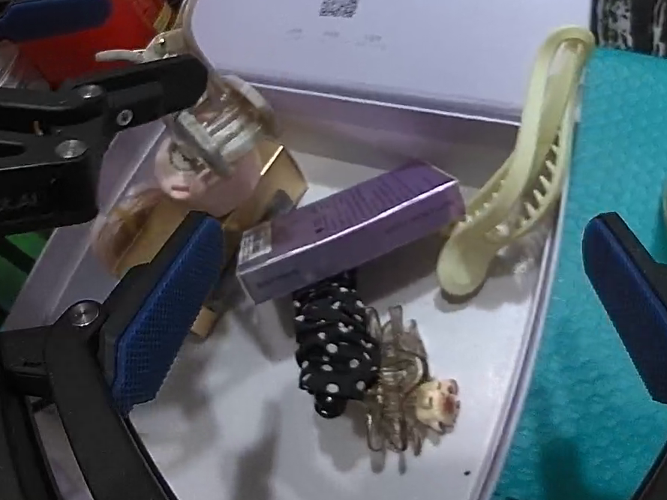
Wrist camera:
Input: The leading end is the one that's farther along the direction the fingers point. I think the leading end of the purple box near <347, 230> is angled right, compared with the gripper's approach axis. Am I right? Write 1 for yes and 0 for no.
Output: 1
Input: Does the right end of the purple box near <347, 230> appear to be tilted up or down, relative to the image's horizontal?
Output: up
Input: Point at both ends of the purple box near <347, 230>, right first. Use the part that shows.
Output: <456, 179> and <237, 275>
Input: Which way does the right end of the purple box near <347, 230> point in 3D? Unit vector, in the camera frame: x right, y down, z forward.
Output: [0.91, -0.41, -0.04]
